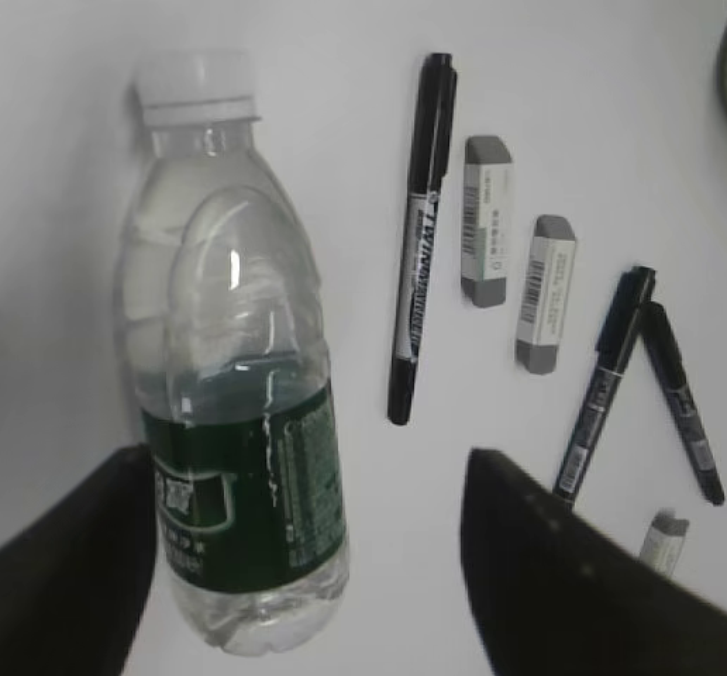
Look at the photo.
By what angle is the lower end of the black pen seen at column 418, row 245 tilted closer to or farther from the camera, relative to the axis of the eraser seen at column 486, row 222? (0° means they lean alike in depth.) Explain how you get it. Ends: lower column 397, row 424; upper column 441, row 53
Axis, upper to lower (right, down, forward): x=-0.10, y=0.96, z=0.25
Other ends: lower column 482, row 306; upper column 490, row 135
Other axis, upper to lower: x=0.00, y=0.95, z=0.31
Result: closer by 4°
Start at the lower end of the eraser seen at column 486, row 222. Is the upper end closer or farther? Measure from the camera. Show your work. Ends: upper column 490, row 135; lower column 482, row 306
Axis, lower to upper (right, down, forward): x=0.00, y=-0.95, z=-0.31
Result: closer
